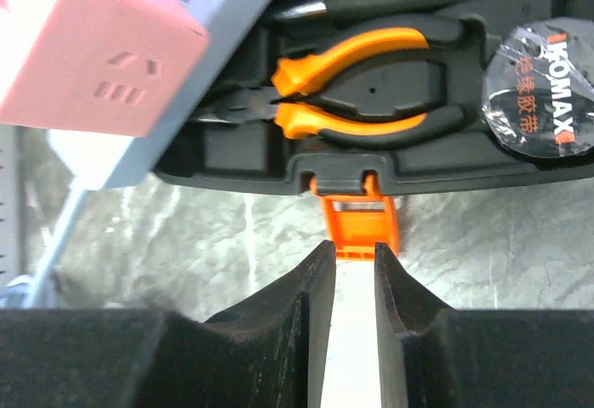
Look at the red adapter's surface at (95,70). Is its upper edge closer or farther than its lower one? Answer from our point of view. Closer.
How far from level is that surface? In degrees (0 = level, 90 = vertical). 89 degrees.
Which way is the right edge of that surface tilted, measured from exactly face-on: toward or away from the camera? Away from the camera.
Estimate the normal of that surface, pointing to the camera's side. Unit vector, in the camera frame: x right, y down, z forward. x=0.63, y=0.71, z=-0.32
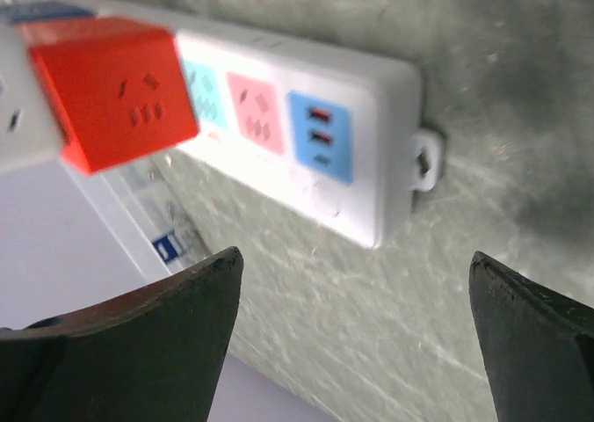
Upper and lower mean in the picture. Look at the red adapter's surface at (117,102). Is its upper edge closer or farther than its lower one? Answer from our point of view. Closer.
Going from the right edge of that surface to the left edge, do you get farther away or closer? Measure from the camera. Closer.
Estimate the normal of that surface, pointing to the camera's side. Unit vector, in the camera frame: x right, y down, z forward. x=0.70, y=0.35, z=-0.62
